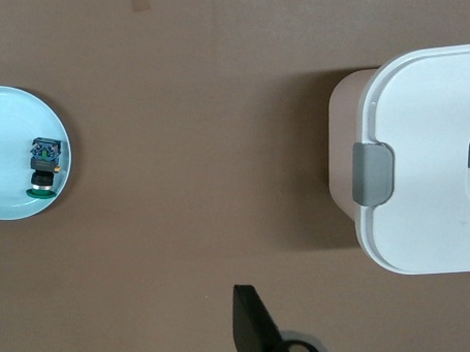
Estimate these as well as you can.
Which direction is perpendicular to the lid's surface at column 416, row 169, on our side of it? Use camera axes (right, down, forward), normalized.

[0.21, 0.26, -0.94]

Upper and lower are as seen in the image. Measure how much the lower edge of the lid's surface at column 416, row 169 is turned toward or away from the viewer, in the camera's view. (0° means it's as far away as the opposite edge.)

16° away

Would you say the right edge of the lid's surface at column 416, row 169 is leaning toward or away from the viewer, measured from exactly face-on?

Away

